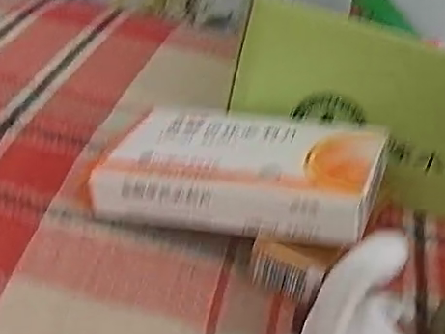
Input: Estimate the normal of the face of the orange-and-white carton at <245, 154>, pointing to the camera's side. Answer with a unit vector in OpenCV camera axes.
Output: x=-0.07, y=-0.88, z=-0.48
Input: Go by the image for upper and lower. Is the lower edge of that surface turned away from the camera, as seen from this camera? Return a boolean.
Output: False
